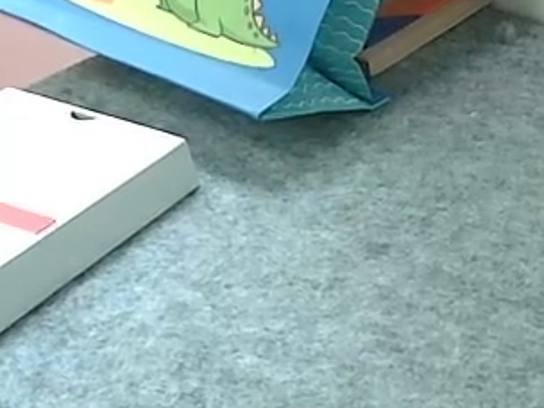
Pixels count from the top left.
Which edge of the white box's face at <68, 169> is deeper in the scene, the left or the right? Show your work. Normal (right, down, forward): x=-0.16, y=-0.83, z=-0.54
Result: left
